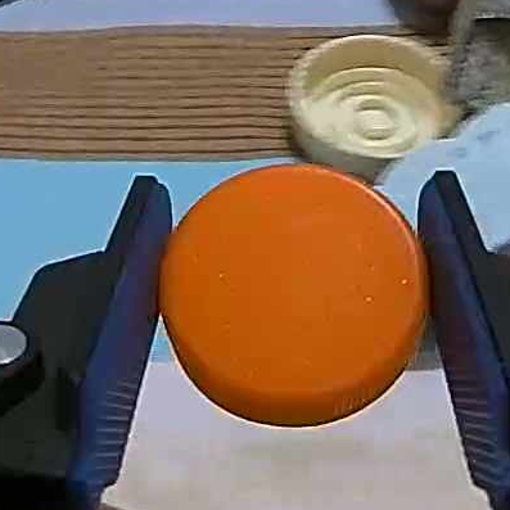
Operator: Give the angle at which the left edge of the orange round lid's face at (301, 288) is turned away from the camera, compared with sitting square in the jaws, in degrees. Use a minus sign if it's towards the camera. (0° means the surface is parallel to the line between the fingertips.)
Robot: -2
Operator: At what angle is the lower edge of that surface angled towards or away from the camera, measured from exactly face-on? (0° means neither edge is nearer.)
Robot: 22° towards the camera
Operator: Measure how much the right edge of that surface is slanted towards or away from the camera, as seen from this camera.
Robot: 3° away from the camera
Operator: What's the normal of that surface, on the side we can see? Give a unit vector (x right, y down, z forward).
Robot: [0.01, -0.41, -0.91]
